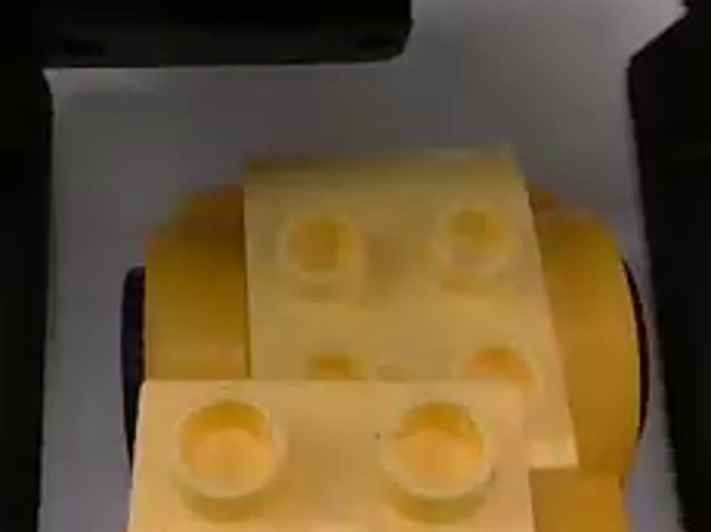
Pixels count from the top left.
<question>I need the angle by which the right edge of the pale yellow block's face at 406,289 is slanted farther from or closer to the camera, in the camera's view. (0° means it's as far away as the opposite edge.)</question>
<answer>8° farther from the camera</answer>
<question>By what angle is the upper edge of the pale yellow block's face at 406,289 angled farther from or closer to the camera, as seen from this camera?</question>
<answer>26° farther from the camera</answer>
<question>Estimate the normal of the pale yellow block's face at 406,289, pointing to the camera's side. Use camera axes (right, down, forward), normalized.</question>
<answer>x=0.08, y=-0.46, z=-0.88</answer>
